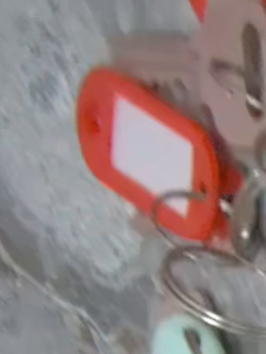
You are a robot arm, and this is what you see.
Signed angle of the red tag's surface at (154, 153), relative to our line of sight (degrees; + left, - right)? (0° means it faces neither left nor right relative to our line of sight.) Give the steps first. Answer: Normal (right, down, forward): (-0.87, -0.11, -0.48)
Result: 60
